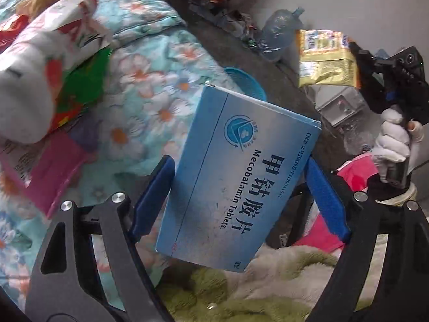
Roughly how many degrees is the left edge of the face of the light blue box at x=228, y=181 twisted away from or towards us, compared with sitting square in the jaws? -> 3° towards
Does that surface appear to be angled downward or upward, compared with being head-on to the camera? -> down
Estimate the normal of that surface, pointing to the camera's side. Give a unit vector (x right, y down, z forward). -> [-0.06, 0.33, -0.94]
